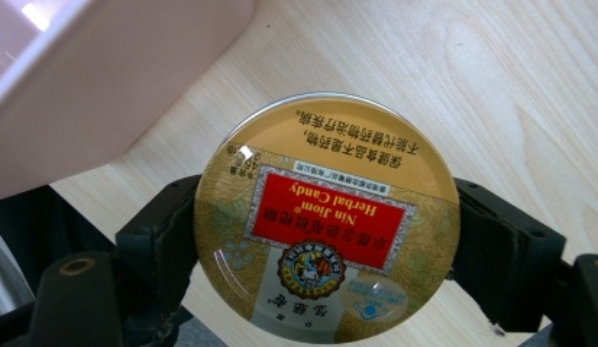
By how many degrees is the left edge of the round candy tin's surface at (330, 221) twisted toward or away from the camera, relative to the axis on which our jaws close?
Away by 3°
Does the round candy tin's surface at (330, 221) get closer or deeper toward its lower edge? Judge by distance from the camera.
Deeper
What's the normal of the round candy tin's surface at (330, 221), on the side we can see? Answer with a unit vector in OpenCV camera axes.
(-0.03, 0.20, -0.98)
